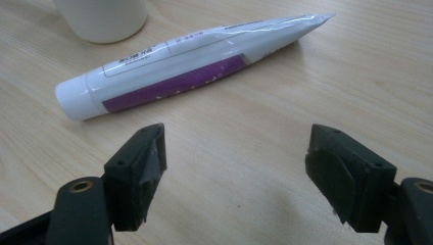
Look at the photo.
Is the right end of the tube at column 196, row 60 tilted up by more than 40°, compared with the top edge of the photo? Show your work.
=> Ends: right column 332, row 15; left column 61, row 105
Result: No.
